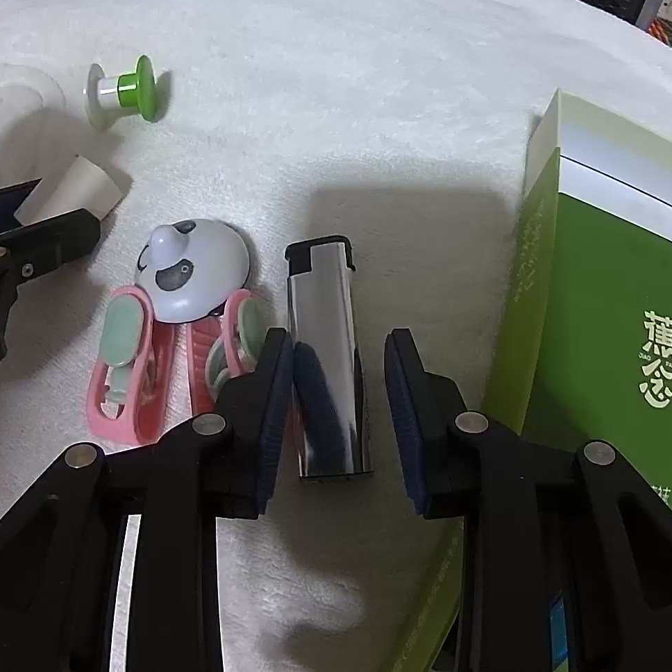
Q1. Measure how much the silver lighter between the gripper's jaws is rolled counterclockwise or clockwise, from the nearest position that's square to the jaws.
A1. 7 deg counterclockwise

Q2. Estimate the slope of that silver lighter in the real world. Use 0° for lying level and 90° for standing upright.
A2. 1 deg

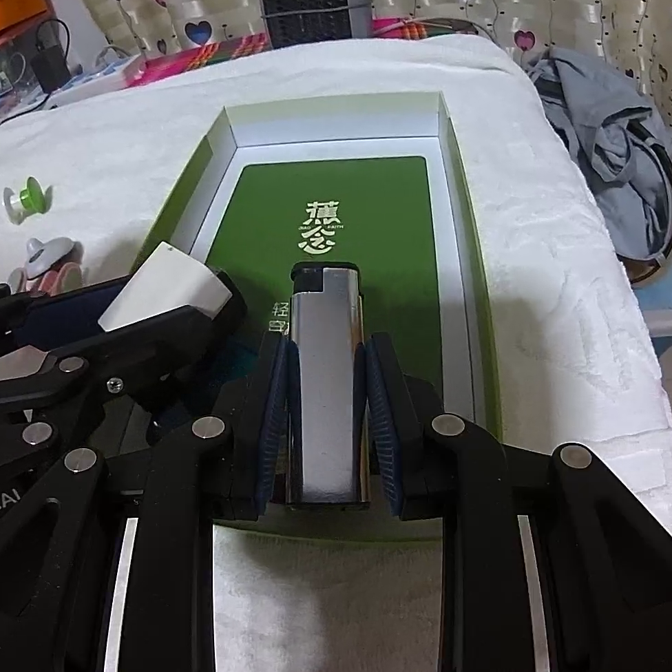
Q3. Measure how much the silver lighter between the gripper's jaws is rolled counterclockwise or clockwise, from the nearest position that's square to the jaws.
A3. 2 deg clockwise

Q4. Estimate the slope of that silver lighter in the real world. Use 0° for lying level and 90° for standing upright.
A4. 15 deg

